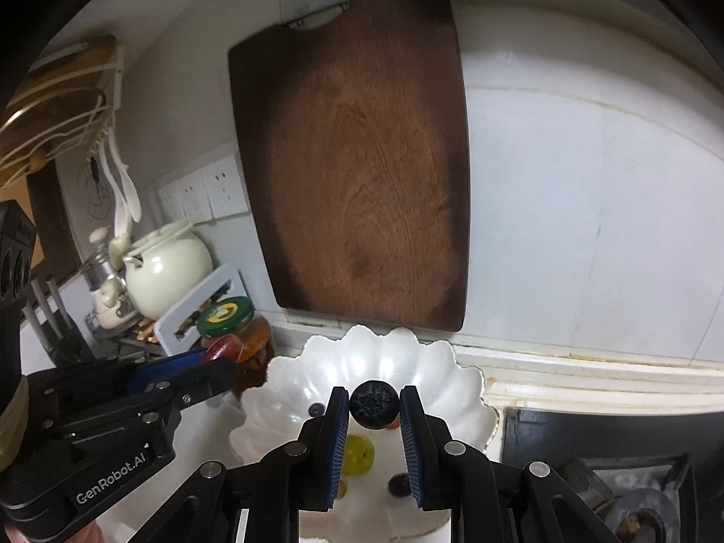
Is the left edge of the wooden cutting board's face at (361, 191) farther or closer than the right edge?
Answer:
Farther.
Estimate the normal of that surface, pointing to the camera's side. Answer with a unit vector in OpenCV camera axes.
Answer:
x=-0.40, y=0.43, z=-0.81
